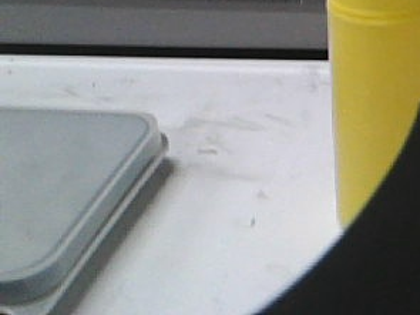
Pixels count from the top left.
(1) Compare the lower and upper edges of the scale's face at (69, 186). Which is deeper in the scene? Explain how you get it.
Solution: Normal (right, down, forward): x=-0.13, y=-0.80, z=-0.58
Result: the upper edge
